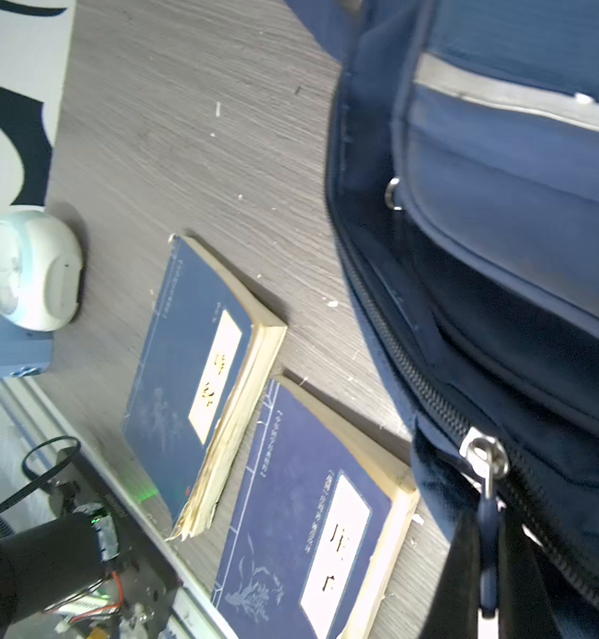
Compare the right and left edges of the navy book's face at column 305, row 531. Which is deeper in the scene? left
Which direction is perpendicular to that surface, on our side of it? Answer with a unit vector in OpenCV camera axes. [-0.85, -0.03, -0.53]
